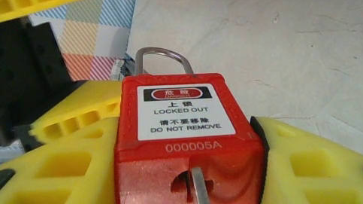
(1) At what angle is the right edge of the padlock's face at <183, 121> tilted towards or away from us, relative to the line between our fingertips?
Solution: away by 2 degrees
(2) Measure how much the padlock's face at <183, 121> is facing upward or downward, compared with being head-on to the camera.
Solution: up by 51 degrees
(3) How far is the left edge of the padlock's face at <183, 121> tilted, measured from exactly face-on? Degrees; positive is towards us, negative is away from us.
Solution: 2
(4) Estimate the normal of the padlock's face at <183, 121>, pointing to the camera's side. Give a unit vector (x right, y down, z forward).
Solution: (0.02, -0.81, -0.58)
